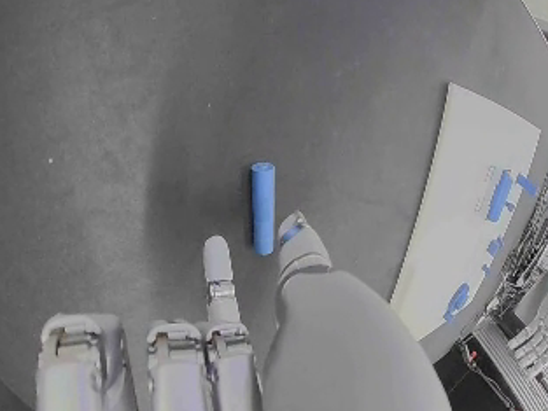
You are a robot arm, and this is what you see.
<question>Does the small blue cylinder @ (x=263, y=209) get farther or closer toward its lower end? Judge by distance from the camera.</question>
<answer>Farther</answer>
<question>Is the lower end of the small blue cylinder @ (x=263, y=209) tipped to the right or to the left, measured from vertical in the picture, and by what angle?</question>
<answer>1° right</answer>
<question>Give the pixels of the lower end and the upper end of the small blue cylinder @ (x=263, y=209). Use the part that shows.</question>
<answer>(x=264, y=254) and (x=263, y=163)</answer>
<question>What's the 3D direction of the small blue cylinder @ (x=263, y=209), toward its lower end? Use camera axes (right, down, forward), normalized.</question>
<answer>x=0.00, y=0.90, z=0.44</answer>
